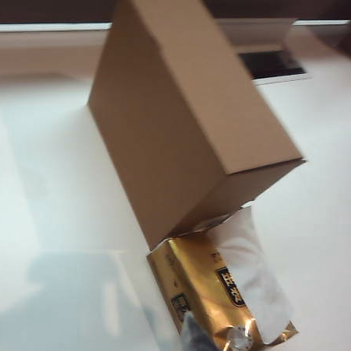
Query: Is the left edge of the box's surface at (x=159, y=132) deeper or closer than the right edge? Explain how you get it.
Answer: Normal (right, down, forward): (-0.81, 0.18, -0.56)
Result: Deeper
